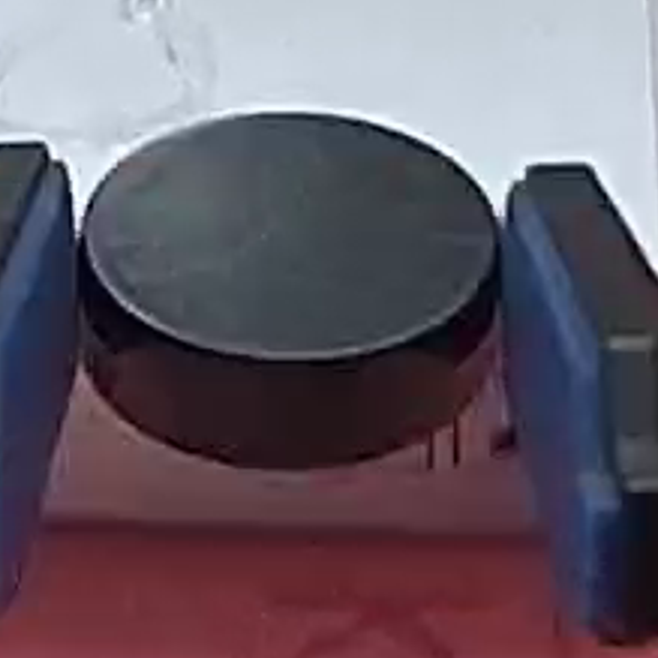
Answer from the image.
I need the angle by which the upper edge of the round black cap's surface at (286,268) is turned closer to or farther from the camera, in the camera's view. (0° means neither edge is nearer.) 51° farther
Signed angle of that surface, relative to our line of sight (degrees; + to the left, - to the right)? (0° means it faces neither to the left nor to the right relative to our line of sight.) -2
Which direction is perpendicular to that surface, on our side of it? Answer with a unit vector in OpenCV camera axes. [0.04, -0.76, -0.65]
